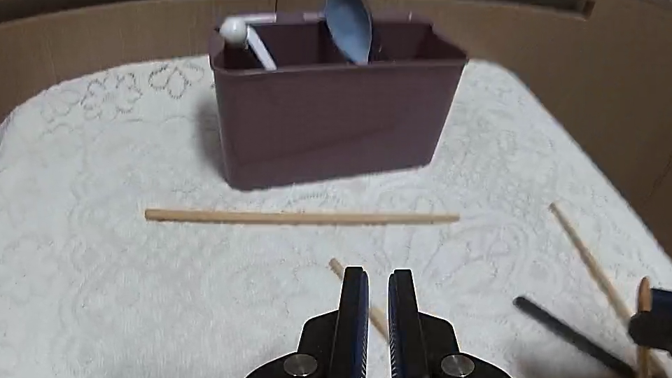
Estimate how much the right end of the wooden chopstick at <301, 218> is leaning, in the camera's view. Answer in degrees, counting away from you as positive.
4
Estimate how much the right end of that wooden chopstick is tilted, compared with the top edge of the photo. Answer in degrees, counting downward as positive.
1
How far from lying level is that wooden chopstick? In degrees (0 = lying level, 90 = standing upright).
1 degree
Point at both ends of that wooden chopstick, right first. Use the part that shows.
<459, 218> and <144, 213>
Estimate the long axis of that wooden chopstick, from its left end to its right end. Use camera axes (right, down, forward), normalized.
x=0.99, y=0.02, z=0.15
